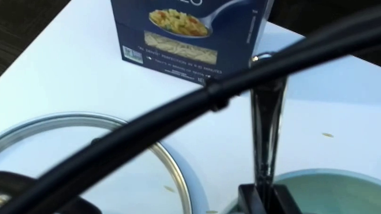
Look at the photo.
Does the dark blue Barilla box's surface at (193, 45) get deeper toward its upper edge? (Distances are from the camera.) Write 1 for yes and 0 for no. 0
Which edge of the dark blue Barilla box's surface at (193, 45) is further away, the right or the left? Left.
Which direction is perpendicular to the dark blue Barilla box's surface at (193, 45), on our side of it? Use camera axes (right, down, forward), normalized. (-0.31, 0.79, -0.53)
